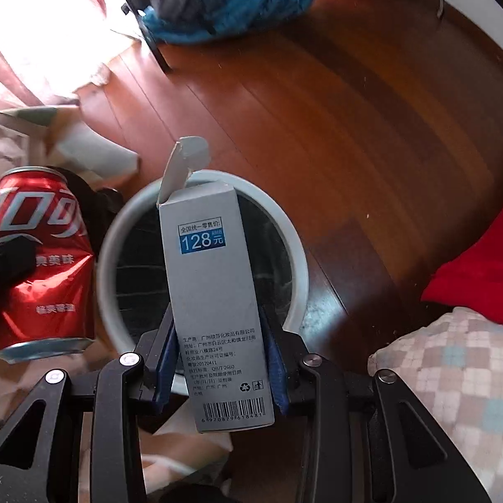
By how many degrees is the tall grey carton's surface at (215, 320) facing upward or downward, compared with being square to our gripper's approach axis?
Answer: 21 deg up.
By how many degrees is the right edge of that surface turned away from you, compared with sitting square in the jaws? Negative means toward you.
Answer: -9
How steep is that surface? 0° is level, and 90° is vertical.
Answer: 7 deg.
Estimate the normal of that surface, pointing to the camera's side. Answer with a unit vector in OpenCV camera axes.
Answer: [-0.03, -0.09, -1.00]
